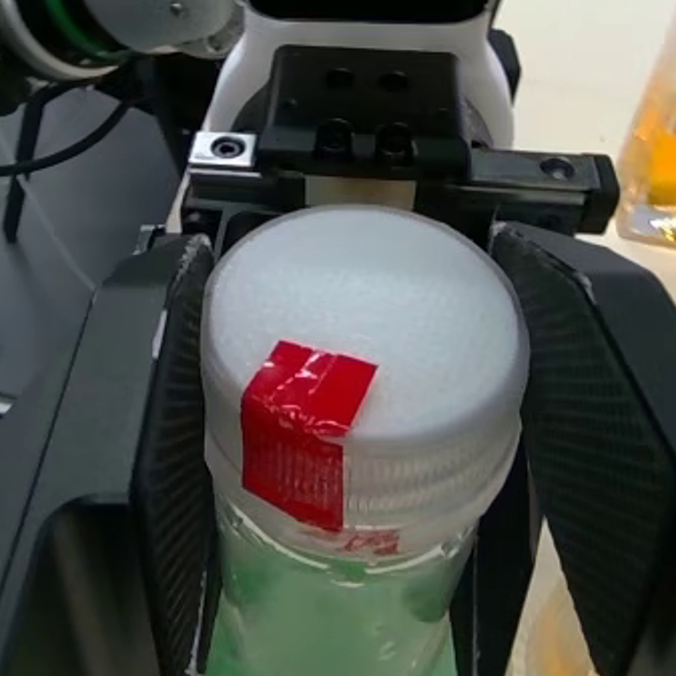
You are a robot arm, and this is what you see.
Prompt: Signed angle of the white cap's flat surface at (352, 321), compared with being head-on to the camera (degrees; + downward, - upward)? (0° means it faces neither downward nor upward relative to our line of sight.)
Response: -45

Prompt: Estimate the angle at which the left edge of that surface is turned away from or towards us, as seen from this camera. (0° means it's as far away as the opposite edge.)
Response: Towards by 7°.

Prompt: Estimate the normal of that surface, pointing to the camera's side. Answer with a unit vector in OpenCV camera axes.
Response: (0.08, -0.70, -0.71)

